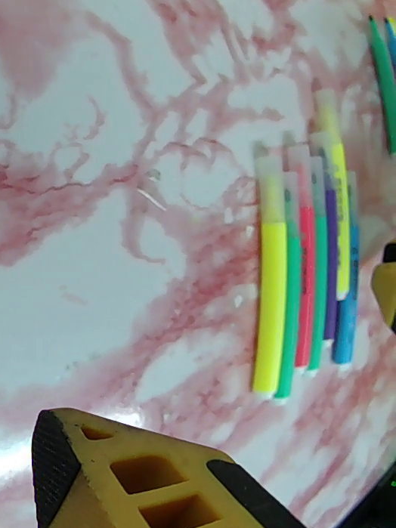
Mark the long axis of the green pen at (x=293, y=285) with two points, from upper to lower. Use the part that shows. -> (x=289, y=171) and (x=283, y=398)
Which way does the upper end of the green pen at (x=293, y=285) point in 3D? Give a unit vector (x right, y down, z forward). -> [-0.05, -0.99, -0.14]
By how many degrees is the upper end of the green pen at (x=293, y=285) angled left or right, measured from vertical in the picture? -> right by 1 deg
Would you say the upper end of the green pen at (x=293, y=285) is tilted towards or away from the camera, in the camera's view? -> towards
